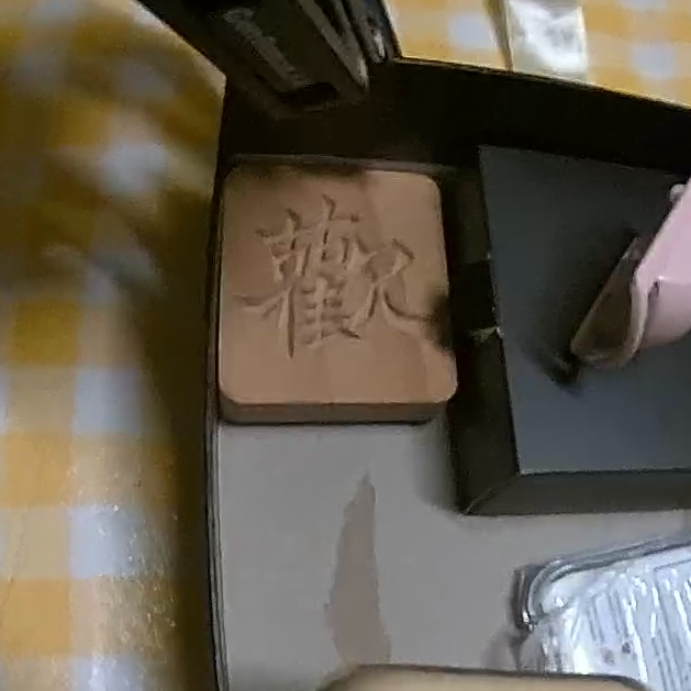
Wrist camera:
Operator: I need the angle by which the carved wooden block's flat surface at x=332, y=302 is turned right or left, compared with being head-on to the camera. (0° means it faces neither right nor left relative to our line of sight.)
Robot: 6° right
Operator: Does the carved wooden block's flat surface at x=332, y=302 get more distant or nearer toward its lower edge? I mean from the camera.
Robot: Nearer
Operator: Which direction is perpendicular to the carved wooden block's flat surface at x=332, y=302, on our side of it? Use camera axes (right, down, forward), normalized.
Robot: [0.11, -0.40, -0.91]
